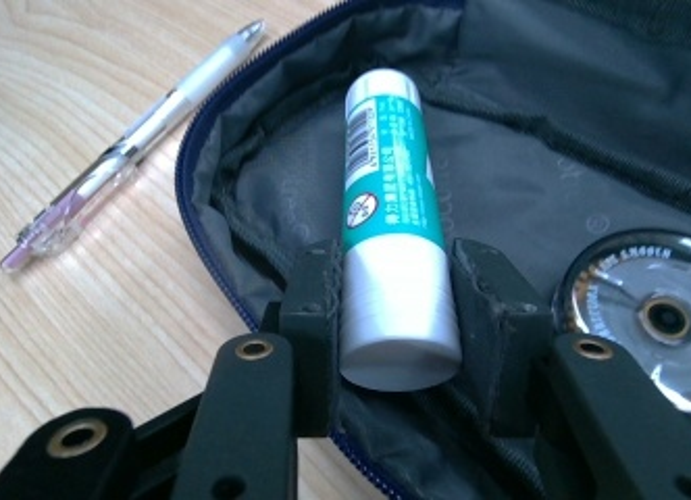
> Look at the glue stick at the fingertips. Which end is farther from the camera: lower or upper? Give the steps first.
Ends: upper x=377, y=69; lower x=405, y=391
Axis, lower to upper (right, down, forward): x=-0.01, y=-0.81, z=0.58
Result: the upper end
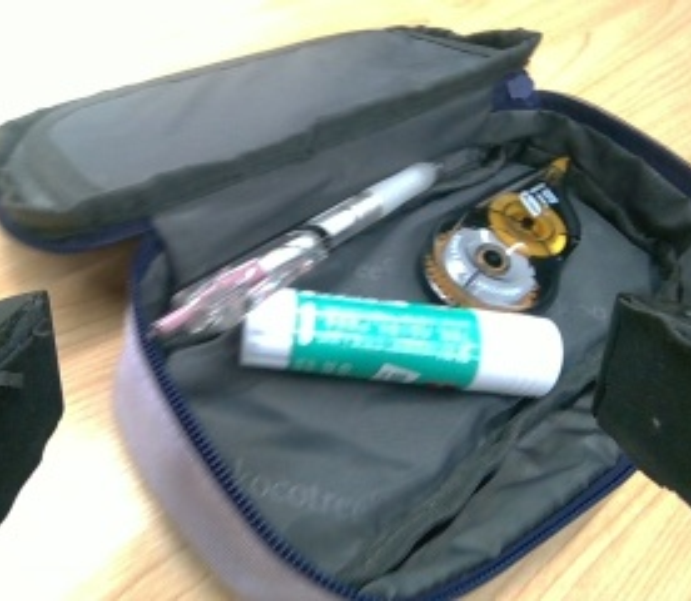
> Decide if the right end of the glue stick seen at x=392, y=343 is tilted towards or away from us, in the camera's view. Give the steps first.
Ends: right x=561, y=363; left x=242, y=325
Axis, left to right (right, down, forward): x=0.97, y=0.12, z=0.19
Result: away from us
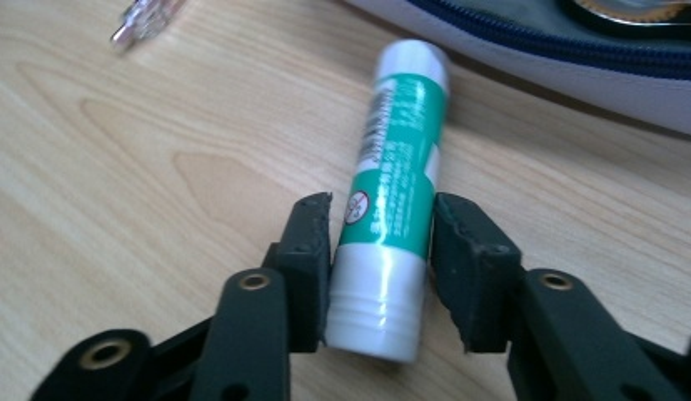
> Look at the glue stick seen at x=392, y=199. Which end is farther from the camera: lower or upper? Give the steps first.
Ends: upper x=418, y=40; lower x=366, y=355
Axis, lower to upper (right, down, forward): x=0.20, y=-0.90, z=0.38
Result: the upper end
